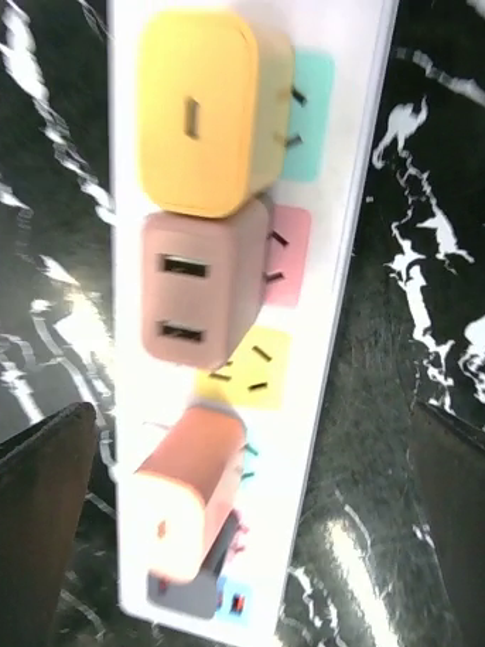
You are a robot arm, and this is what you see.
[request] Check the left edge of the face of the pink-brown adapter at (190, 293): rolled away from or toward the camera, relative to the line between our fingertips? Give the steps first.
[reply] Normal (right, down, forward): [-0.24, 0.40, -0.89]
Line between the fingertips: [1.00, -0.01, -0.03]
Result: away from the camera
